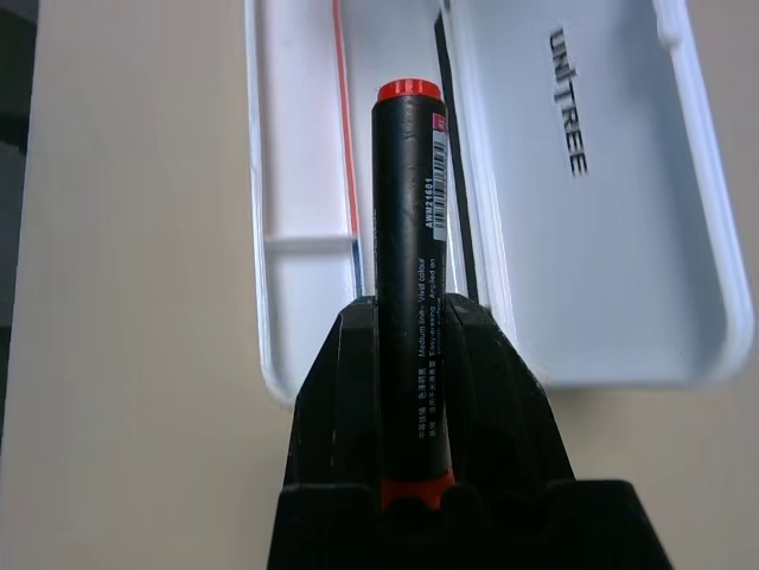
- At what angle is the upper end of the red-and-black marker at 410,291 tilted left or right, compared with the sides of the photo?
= left by 1°
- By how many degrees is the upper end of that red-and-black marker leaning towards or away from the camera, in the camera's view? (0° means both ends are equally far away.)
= away by 3°
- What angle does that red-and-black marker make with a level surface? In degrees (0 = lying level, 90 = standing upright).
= 6°
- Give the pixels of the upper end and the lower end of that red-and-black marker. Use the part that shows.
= 406,79 and 413,507
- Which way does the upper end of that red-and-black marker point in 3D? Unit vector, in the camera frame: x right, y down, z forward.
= (-0.01, -1.00, 0.06)
